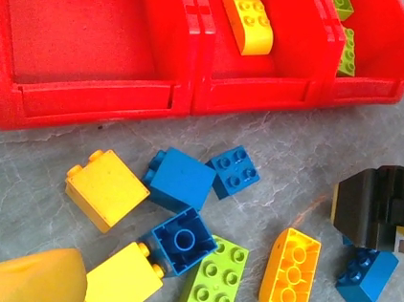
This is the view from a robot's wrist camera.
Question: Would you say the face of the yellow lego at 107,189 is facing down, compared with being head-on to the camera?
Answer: No

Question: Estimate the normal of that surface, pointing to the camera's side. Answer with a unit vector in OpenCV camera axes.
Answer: (0.33, -0.32, -0.89)

